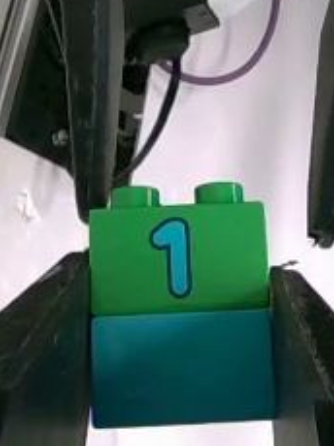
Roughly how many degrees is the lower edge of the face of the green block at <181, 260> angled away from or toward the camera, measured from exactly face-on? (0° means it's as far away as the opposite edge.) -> 7° toward
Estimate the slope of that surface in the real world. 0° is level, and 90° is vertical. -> 44°
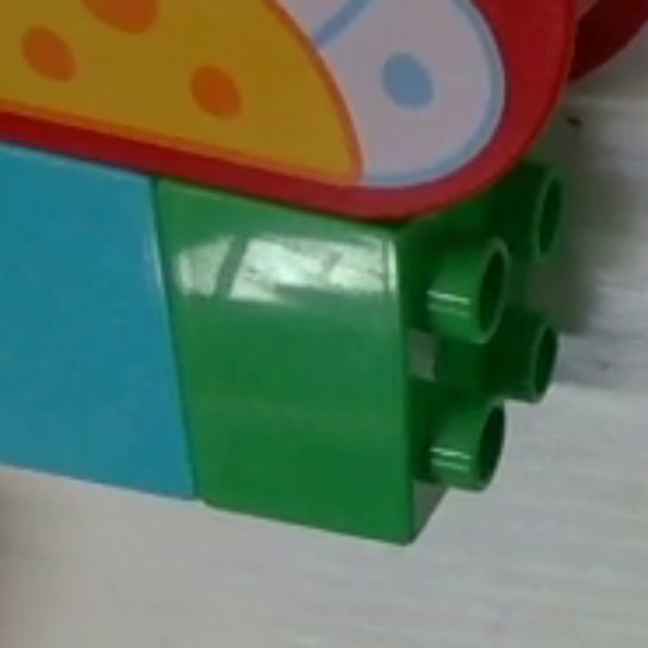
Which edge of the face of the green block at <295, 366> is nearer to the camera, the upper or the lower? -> upper
